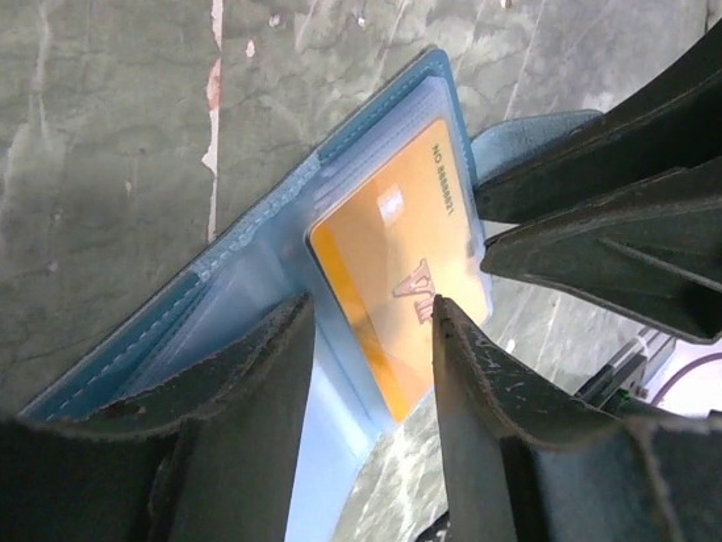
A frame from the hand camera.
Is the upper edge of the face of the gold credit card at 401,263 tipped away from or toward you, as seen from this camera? toward
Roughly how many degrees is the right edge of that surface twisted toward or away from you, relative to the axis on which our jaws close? away by 46°
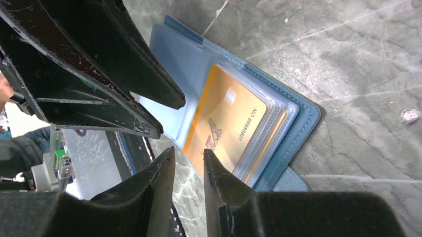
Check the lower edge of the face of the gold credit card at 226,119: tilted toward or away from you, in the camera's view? away
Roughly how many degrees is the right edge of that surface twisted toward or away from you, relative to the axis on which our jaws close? toward by 50°
